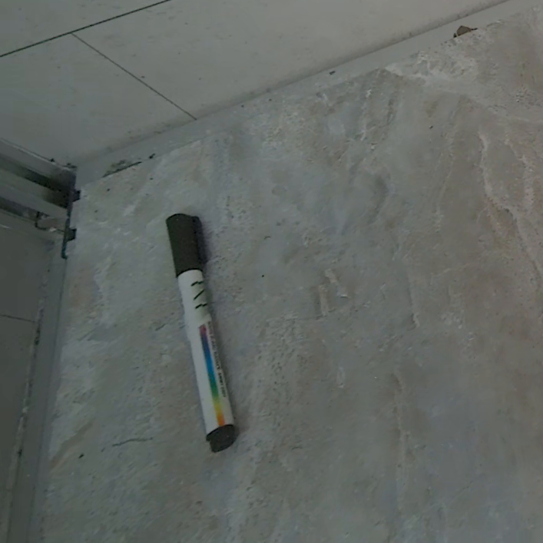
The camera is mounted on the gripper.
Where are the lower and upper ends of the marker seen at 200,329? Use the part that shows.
222,450 and 180,213
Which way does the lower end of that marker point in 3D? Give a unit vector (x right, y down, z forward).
(0.23, 0.80, -0.56)
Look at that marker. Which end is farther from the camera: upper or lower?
upper
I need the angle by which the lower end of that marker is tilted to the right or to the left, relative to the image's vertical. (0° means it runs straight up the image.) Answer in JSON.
{"direction": "right", "degrees": 10}
